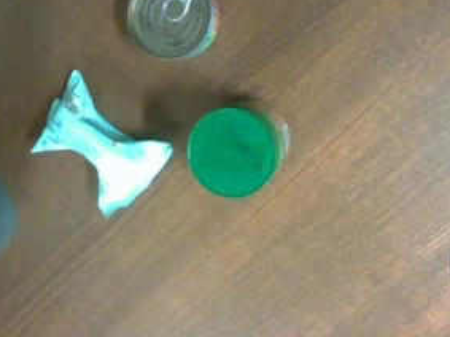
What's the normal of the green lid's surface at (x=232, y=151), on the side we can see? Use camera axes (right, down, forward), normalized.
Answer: [-0.23, 0.22, -0.95]
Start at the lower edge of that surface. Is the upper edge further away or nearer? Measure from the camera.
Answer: Nearer
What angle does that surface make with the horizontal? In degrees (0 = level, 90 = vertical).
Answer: 1°
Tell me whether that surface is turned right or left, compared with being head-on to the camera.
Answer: Left
